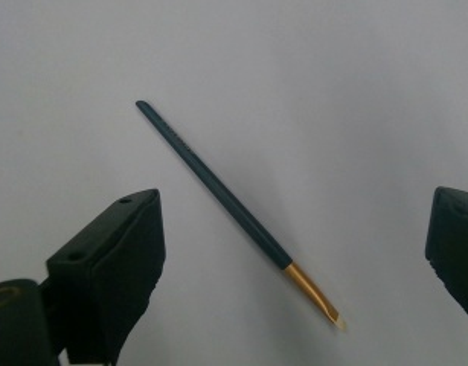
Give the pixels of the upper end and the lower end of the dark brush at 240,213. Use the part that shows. 138,100 and 343,327
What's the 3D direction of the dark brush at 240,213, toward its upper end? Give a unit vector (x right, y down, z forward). x=-0.67, y=-0.74, z=0.11
